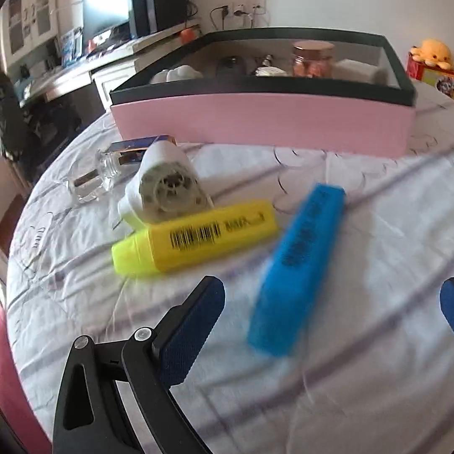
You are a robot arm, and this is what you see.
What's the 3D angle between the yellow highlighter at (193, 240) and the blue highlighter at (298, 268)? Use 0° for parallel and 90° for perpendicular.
47 degrees
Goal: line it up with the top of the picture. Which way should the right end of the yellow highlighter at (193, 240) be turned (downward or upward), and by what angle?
turn it 18 degrees down
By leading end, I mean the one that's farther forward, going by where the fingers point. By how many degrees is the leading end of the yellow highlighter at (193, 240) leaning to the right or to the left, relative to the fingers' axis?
64 degrees right
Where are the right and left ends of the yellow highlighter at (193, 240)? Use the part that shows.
(274, 214) and (113, 266)
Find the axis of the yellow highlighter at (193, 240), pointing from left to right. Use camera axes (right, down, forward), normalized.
(0.95, -0.30, -0.03)
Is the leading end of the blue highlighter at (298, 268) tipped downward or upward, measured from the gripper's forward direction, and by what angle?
30 degrees up
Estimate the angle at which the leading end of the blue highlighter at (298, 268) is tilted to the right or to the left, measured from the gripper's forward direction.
18 degrees right
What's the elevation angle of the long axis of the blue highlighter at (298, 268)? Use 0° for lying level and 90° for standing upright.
1 degree
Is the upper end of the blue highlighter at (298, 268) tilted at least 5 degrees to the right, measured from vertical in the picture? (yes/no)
yes
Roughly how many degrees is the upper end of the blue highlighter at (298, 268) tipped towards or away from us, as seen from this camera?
32 degrees away
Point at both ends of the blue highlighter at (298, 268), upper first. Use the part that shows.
(333, 185) and (264, 351)
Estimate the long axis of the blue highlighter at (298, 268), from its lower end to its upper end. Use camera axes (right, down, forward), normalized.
(0.51, -0.73, 0.47)
